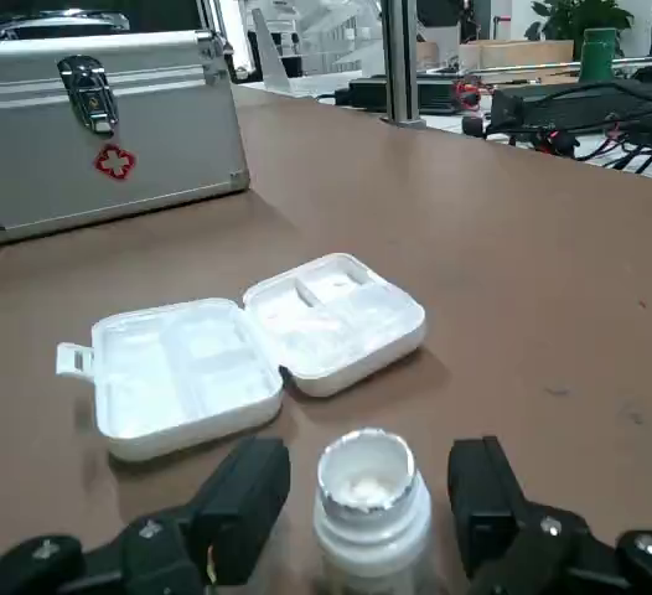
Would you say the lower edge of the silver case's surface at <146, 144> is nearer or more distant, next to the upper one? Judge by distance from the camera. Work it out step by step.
Normal (right, down, forward): (0.42, 0.40, -0.81)
Result: more distant

